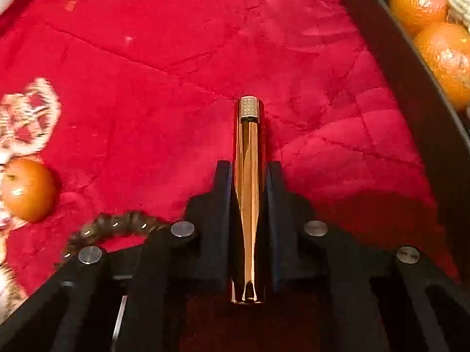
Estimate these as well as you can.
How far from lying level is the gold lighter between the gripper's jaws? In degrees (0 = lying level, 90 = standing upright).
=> 5 deg.
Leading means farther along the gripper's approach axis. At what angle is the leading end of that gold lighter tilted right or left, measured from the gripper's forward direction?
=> 0 deg.
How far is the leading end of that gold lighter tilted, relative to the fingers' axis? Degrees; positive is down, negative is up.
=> -32
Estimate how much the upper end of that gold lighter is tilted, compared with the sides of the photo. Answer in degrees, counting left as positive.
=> 0
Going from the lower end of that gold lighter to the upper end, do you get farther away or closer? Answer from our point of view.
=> Farther away.
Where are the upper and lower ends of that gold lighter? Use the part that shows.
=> [248, 96] and [248, 304]
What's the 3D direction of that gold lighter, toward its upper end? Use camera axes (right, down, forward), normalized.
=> [0.02, -0.88, 0.47]
